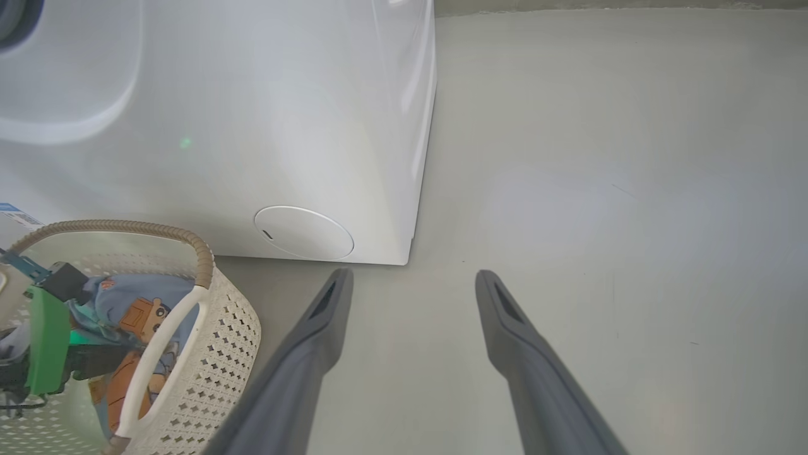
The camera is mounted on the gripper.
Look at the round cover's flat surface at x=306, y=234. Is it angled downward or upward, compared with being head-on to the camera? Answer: downward
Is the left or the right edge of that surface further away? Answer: the left edge
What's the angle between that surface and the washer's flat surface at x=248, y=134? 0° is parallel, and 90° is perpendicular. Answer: 0°
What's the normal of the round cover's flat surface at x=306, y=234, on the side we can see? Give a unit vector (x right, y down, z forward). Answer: [-0.14, 0.82, -0.55]
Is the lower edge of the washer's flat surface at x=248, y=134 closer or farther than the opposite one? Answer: farther
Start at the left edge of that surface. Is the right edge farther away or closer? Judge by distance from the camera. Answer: closer
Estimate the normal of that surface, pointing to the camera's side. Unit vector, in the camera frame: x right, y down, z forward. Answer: [-0.14, 0.82, -0.55]
